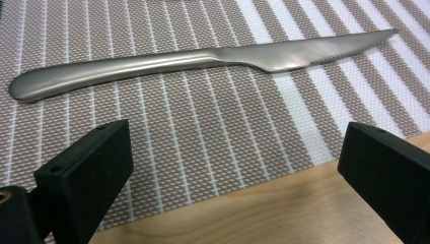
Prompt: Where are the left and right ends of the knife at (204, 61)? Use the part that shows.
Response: (5, 81) and (395, 42)

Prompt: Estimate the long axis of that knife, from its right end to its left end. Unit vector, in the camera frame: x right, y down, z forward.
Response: x=-0.98, y=0.13, z=-0.13

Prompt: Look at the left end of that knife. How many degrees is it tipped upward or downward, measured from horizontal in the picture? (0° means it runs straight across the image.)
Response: 6° down

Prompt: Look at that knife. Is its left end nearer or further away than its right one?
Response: Nearer

